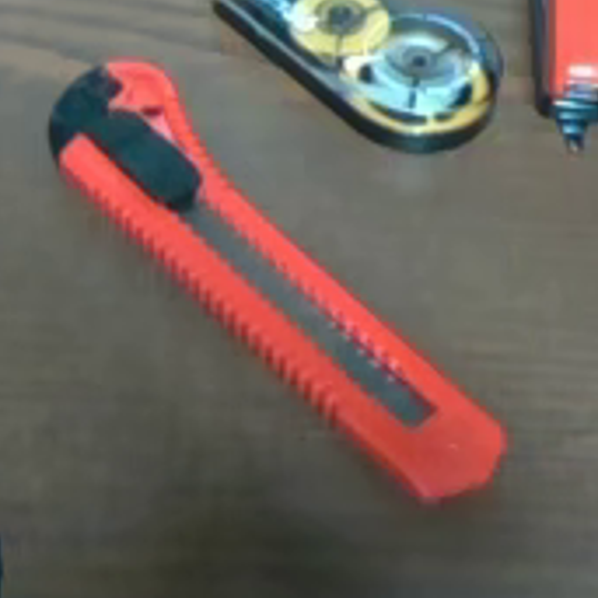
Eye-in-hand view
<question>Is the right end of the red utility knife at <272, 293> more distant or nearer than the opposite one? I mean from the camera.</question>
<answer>Nearer.</answer>
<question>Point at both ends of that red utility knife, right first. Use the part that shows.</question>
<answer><478, 488> and <63, 93></answer>
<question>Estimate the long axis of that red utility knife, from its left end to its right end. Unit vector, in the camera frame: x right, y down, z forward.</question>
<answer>[0.67, 0.63, -0.39]</answer>
